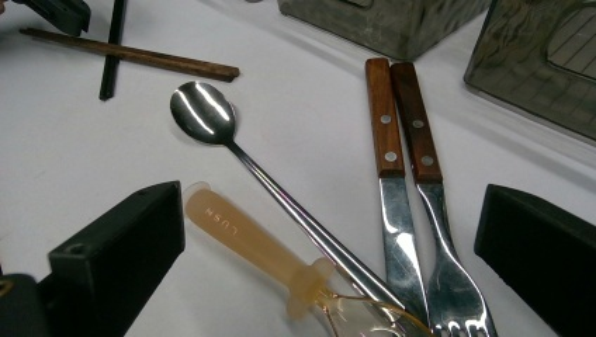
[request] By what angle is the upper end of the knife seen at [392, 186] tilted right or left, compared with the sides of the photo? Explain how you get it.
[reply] Ends: upper [375, 58]; lower [410, 323]
Result: Left by 8°
